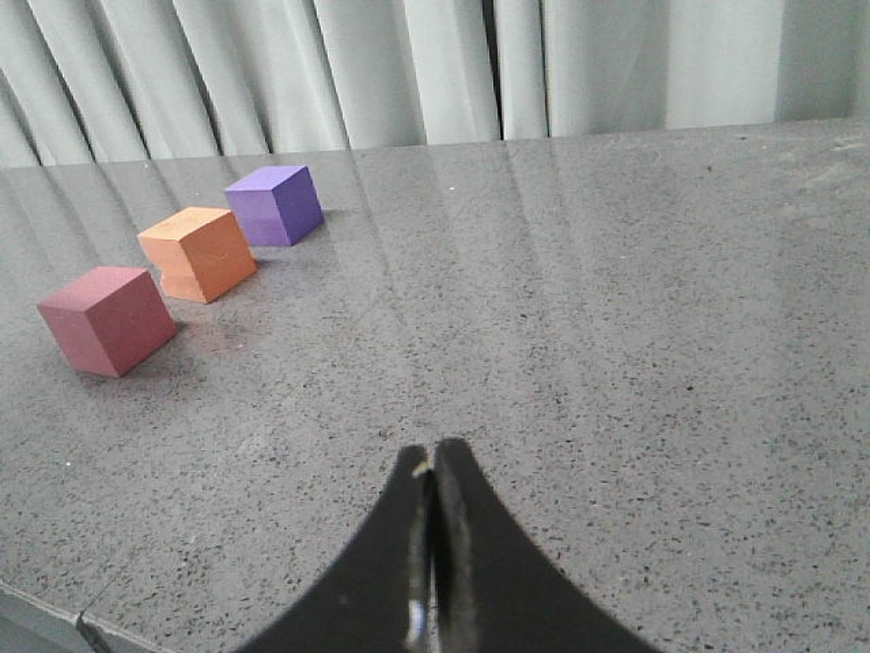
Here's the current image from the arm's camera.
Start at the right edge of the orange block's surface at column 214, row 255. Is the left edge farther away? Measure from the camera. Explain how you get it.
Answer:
Normal (right, down, forward): (0.81, 0.15, -0.56)
Result: nope
